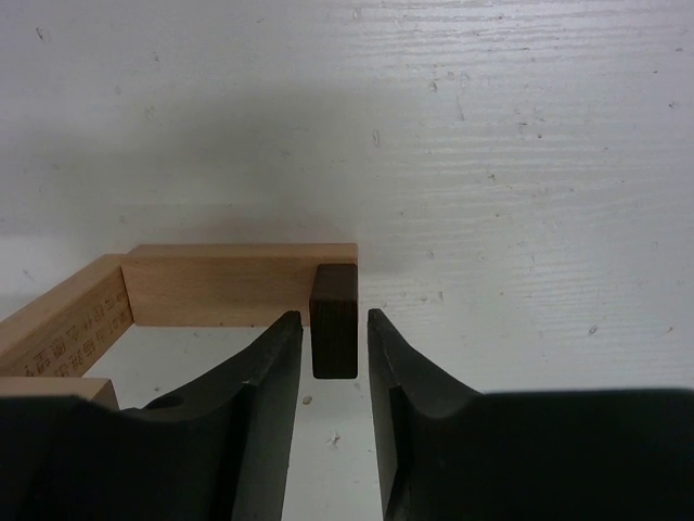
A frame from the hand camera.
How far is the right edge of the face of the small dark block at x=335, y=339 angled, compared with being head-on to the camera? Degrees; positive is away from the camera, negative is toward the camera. -4
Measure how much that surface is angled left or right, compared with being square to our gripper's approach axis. 2 degrees left.
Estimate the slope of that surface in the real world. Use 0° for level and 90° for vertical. 2 degrees.
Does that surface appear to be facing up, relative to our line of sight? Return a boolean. False
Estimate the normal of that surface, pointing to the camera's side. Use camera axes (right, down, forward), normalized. [-0.04, 0.35, -0.94]
